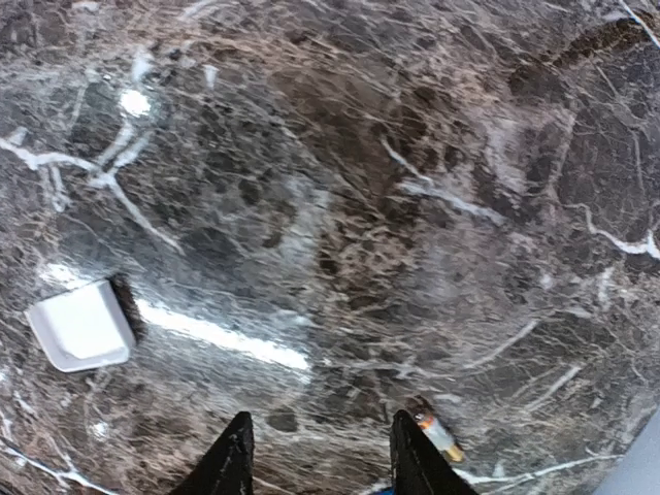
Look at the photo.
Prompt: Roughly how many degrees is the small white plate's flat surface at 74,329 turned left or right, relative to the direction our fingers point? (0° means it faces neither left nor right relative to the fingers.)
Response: 4 degrees left

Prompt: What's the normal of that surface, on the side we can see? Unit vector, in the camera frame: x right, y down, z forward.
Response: (-0.04, 0.07, -1.00)

